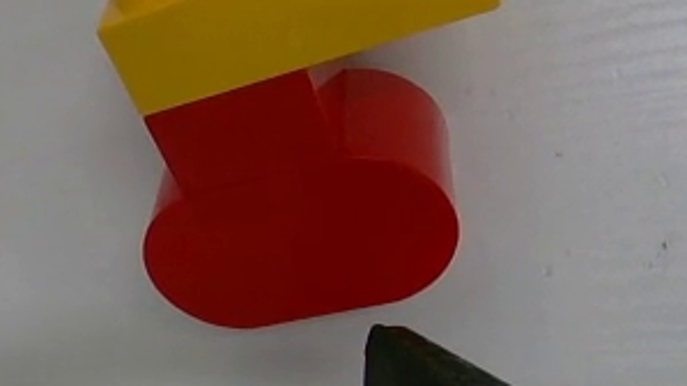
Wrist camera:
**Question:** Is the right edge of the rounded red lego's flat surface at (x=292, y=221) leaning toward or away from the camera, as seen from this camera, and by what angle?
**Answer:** Toward the camera by 5 degrees

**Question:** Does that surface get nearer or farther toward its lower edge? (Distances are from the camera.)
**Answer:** Farther

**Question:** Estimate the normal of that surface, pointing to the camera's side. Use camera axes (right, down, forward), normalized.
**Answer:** (-0.03, 0.58, -0.81)

